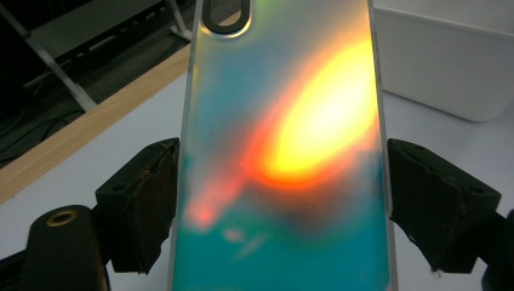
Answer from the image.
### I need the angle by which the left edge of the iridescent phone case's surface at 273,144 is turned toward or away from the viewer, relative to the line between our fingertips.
0 degrees

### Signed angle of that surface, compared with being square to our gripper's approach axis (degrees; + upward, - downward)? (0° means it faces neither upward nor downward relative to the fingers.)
30

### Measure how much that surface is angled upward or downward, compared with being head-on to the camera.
13 degrees upward

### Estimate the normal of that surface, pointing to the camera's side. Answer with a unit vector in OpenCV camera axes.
(0.00, -0.22, -0.98)

